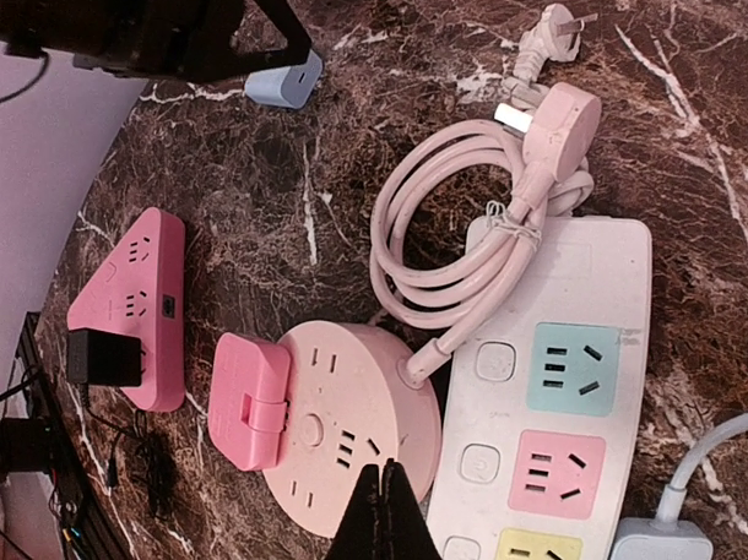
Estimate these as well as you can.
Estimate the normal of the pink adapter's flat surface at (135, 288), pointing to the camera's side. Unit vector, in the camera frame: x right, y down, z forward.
(-0.27, -0.23, -0.93)
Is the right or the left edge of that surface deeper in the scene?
Left.
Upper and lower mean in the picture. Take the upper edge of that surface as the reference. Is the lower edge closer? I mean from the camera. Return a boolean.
True
